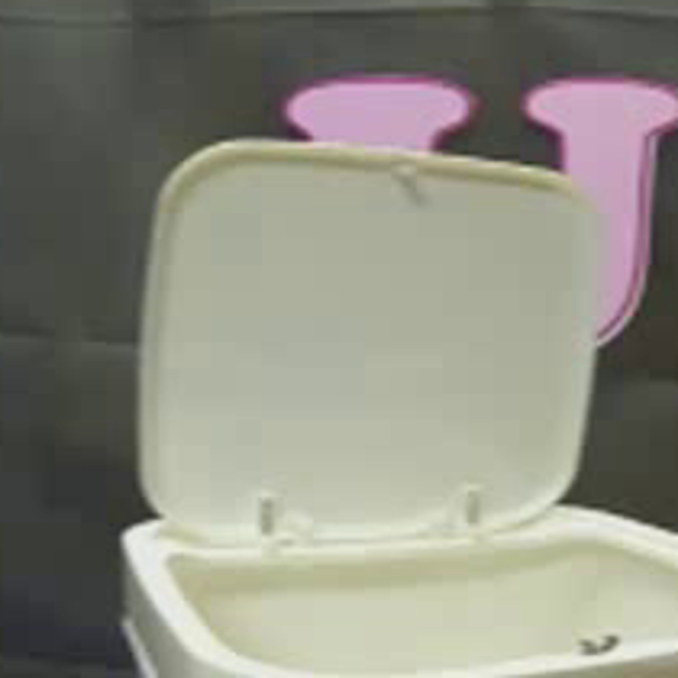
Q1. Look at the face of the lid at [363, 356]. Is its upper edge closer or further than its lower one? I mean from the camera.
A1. closer

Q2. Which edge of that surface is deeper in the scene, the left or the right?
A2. right

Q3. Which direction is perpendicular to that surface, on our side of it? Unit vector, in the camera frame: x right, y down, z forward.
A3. x=0.32, y=0.15, z=-0.93

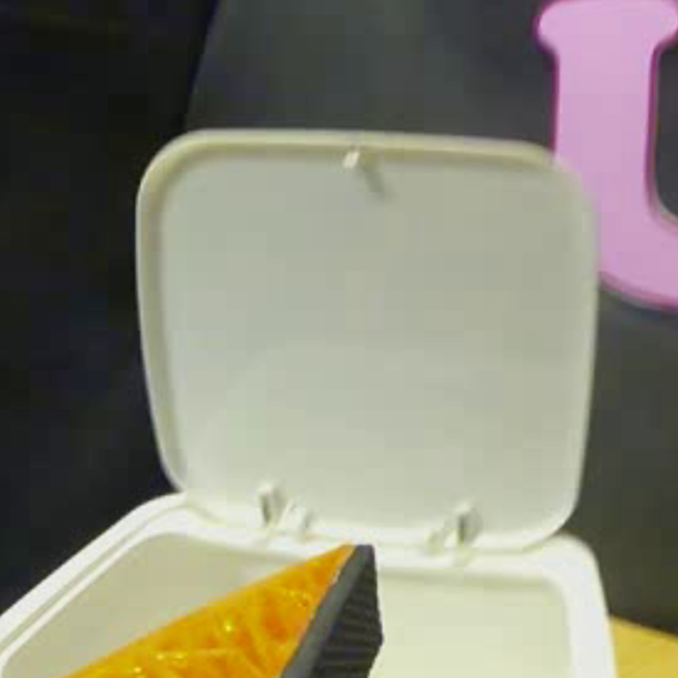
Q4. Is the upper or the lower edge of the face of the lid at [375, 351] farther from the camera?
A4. lower

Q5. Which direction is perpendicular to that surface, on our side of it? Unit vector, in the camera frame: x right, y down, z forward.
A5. x=-0.31, y=0.30, z=-0.90

